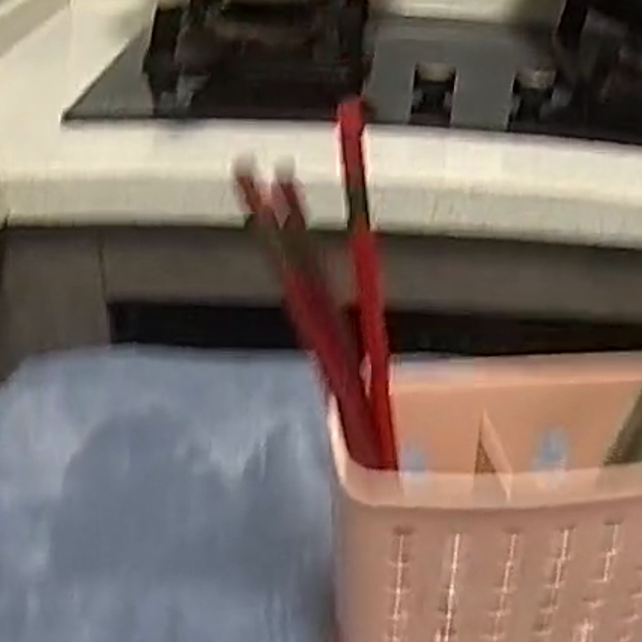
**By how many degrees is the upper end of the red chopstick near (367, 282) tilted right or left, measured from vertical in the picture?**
Left by 7°

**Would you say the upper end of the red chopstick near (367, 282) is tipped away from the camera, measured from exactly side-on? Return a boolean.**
False

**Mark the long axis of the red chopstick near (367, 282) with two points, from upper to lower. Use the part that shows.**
(348, 98) and (390, 465)

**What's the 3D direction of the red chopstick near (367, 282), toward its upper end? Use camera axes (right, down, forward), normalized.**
[-0.14, -0.89, -0.43]

